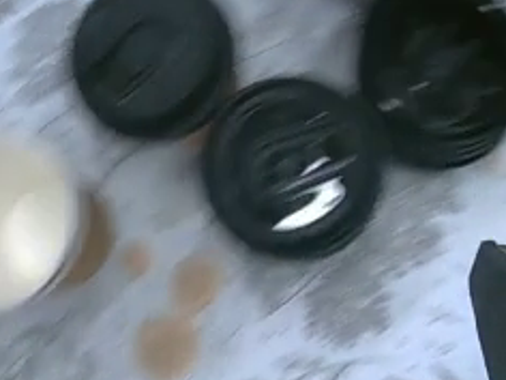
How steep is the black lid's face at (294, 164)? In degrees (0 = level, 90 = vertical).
1 degree
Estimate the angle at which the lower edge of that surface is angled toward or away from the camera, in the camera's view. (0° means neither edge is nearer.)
9 degrees toward
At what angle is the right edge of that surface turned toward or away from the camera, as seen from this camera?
8 degrees toward
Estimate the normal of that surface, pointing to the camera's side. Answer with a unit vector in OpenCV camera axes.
(-0.18, -0.13, -0.98)
